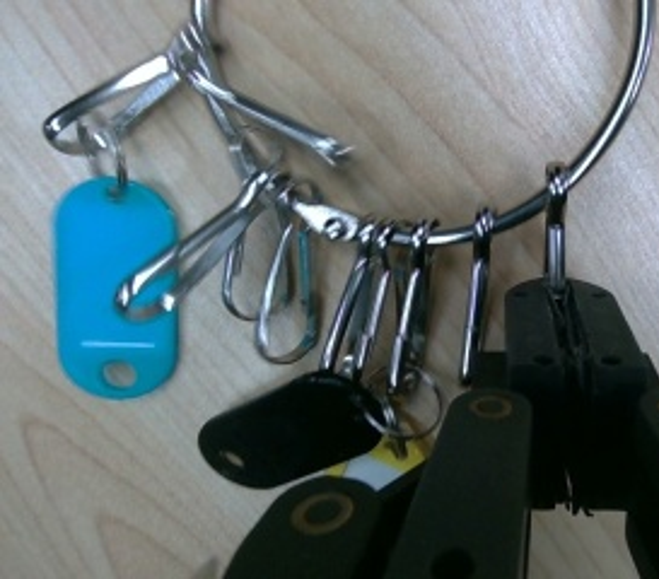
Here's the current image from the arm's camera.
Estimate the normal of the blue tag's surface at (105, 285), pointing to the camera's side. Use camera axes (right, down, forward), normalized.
(-0.28, 0.19, -0.94)
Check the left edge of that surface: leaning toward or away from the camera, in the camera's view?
Away
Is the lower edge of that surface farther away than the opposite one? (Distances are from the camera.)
Yes
